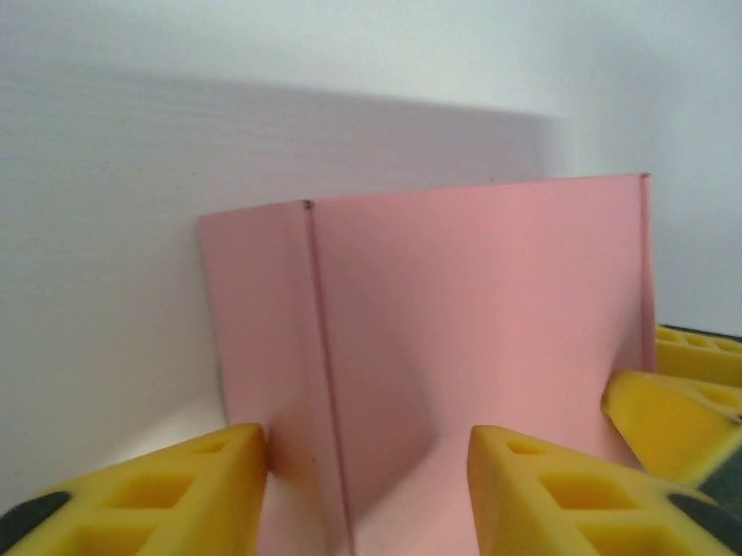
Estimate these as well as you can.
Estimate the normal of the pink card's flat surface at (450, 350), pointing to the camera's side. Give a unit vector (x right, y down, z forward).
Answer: x=0.66, y=0.04, z=-0.75
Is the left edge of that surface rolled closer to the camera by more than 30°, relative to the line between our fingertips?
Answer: Yes.
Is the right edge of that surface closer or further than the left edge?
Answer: Further.
